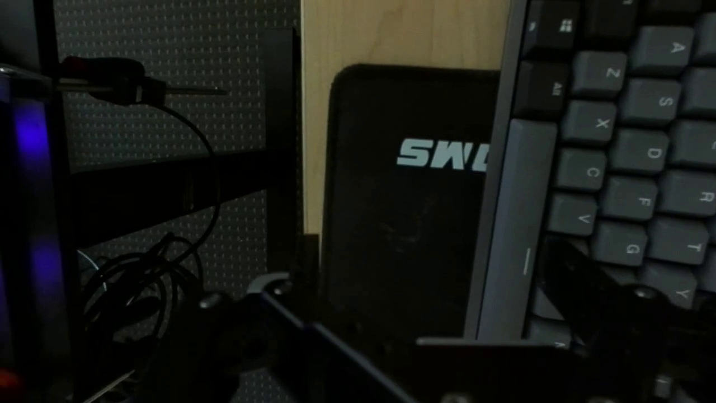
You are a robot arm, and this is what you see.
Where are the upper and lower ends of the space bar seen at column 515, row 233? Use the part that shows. column 533, row 120 and column 498, row 346
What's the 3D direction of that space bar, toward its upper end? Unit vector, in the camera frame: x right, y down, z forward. x=0.07, y=-0.98, z=-0.19
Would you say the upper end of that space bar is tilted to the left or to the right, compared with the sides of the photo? To the right.
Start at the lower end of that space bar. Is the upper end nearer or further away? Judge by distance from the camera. Nearer.
